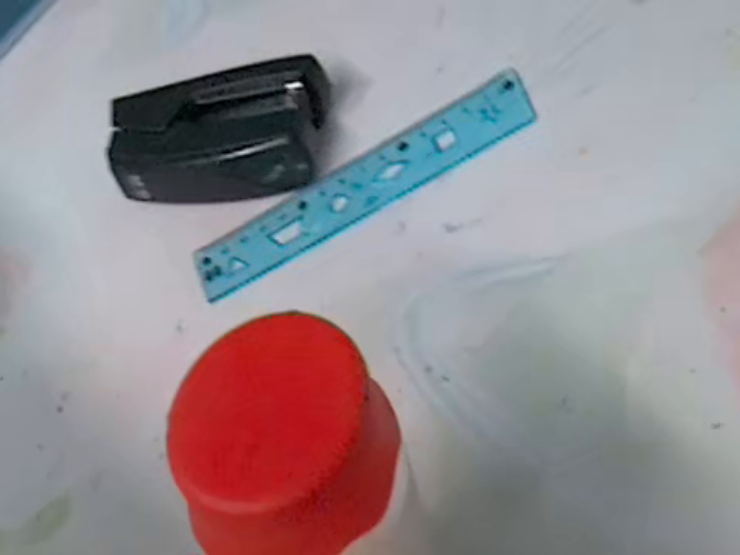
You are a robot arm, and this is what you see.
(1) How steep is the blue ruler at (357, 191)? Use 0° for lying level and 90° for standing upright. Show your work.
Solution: Ends: right (531, 92); left (200, 282)
Axis, left to right (right, down, forward): (0.92, -0.39, 0.07)
Up: (-0.22, -0.66, -0.71)
Result: 0°
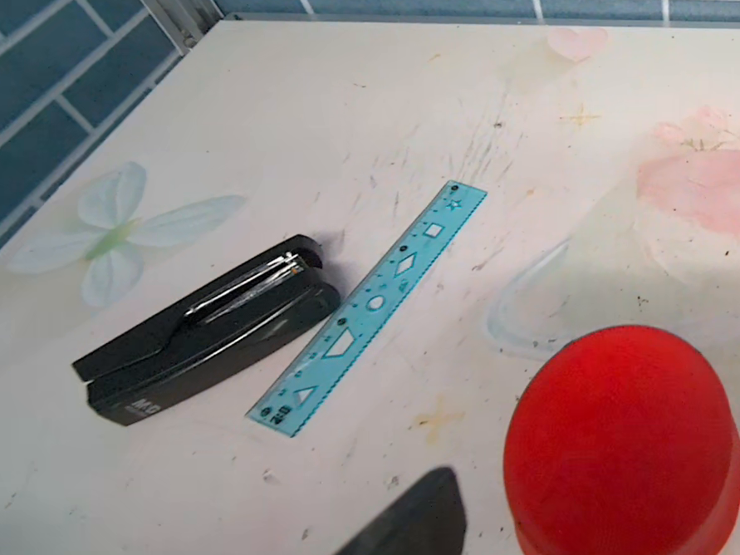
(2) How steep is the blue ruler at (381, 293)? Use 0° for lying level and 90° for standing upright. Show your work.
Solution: Ends: lower (269, 429); upper (473, 183)
Axis, upper to lower (right, down, forward): (-0.60, 0.76, -0.25)
Up: (-0.38, -0.56, -0.74)
Result: 1°
